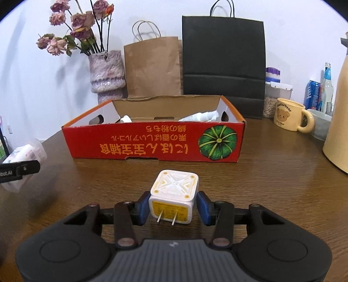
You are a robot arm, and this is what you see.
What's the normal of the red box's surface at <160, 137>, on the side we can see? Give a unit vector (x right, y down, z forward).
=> x=-0.11, y=0.48, z=-0.87
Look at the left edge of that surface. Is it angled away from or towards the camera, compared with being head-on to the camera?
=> away from the camera
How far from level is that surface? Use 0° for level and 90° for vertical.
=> 88°
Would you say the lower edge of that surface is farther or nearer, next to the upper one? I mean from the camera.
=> farther
